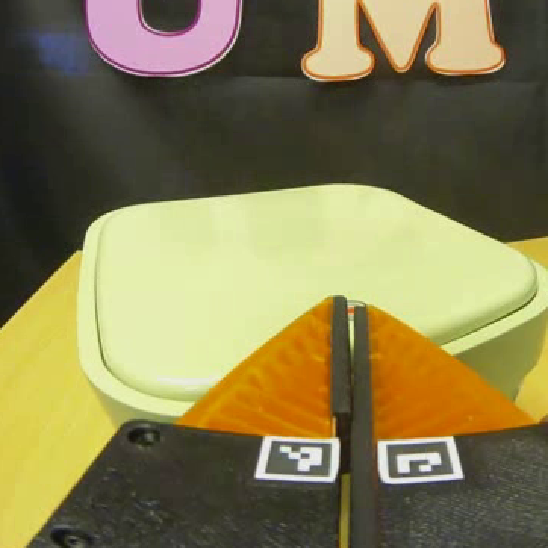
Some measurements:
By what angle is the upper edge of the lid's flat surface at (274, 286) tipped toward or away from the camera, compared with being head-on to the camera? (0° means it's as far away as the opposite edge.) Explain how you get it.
Normal (right, down, forward): [-0.06, -0.85, -0.52]
Result: 57° away
